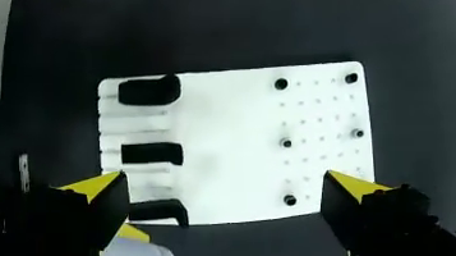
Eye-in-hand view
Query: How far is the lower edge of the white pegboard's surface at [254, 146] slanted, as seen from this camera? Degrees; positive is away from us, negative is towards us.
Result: 3
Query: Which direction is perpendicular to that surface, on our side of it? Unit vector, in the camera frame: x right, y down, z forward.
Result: x=-0.02, y=-0.01, z=-1.00
